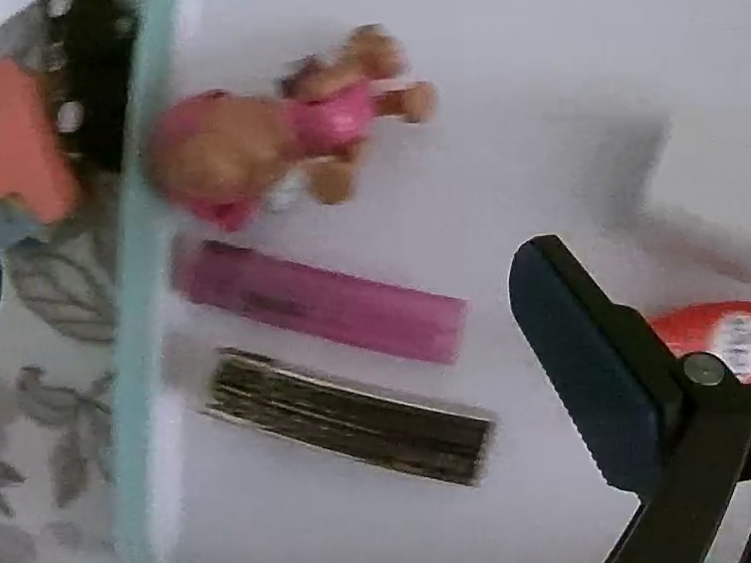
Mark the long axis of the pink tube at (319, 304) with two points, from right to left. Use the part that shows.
(463, 336) and (176, 262)
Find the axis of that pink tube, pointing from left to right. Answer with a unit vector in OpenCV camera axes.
(0.97, 0.24, -0.11)
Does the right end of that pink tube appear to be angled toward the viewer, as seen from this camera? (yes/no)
Yes.
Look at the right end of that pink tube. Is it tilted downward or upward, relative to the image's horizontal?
Down.
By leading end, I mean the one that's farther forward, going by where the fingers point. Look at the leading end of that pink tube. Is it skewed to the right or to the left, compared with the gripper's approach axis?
Left.
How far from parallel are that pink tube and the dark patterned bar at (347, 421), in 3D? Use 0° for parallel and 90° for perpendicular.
4 degrees.
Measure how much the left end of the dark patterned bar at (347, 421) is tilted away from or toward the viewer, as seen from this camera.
2 degrees away.
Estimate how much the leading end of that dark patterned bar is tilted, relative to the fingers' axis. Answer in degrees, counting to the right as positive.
-67
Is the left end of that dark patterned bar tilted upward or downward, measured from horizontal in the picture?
Up.
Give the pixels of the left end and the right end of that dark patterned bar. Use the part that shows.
(210, 375) and (487, 456)
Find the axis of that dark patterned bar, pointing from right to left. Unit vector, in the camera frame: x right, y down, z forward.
(-0.96, -0.27, 0.06)
